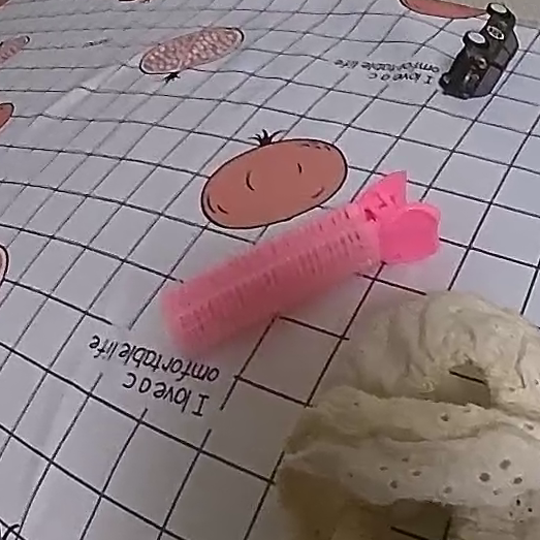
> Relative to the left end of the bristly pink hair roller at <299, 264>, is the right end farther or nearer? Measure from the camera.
Farther.
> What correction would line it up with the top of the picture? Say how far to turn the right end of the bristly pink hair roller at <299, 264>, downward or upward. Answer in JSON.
{"turn": "down", "degrees": 28}
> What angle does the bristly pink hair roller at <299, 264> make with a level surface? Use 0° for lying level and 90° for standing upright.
3 deg.
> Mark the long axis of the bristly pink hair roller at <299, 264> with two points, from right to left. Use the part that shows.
<435, 198> and <170, 339>
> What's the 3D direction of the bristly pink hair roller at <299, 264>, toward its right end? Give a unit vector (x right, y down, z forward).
x=0.89, y=-0.44, z=0.09
